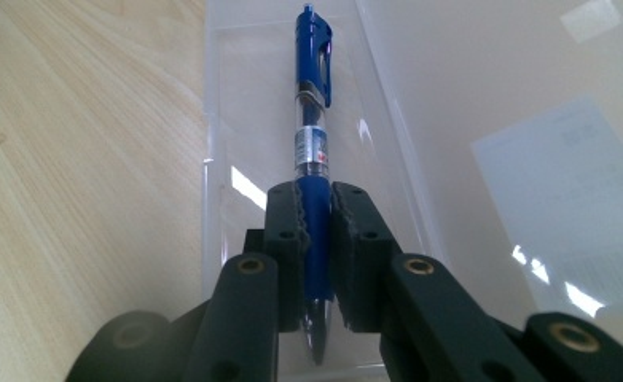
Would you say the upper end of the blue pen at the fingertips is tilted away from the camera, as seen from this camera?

Yes.

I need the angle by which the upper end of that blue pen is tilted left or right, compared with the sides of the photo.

2° left.

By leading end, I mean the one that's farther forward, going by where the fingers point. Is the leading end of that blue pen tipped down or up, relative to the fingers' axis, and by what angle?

48° up.

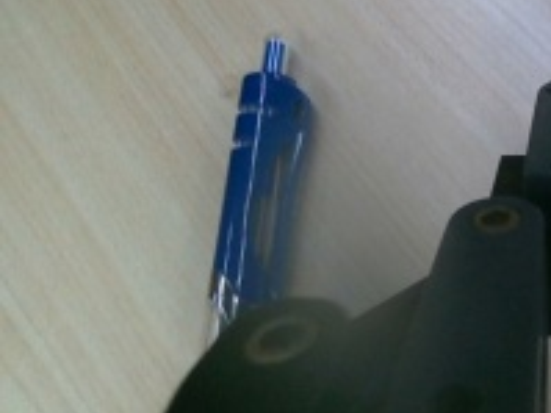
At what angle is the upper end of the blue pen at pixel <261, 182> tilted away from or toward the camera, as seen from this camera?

8° away.

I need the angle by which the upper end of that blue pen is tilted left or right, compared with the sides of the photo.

8° right.

